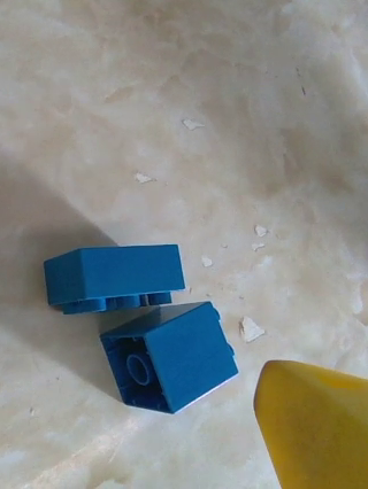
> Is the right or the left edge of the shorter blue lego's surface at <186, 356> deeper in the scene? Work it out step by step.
Normal (right, down, forward): (0.65, -0.22, -0.72)
Result: right
